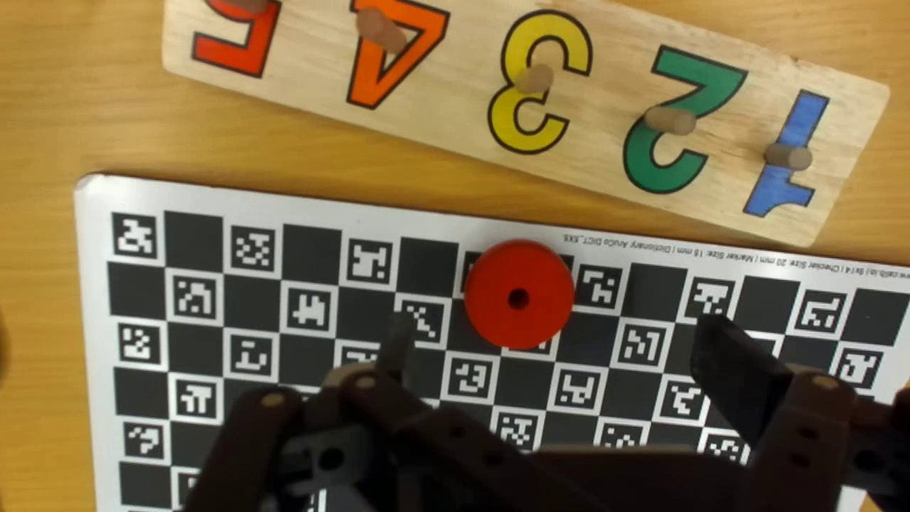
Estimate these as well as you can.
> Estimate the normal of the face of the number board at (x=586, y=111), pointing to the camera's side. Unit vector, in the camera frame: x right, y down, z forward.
(-0.02, 0.33, -0.94)
